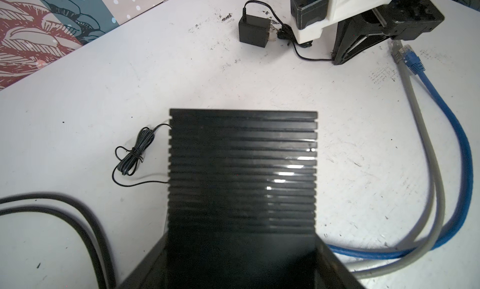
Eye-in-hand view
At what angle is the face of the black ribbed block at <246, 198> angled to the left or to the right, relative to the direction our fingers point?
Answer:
left by 2°
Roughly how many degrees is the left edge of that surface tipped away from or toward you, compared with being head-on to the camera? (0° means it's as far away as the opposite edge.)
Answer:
toward by 2°
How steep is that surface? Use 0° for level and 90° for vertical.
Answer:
23°
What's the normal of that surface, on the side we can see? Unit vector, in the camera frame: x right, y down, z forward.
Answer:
[-0.01, 0.02, -1.00]
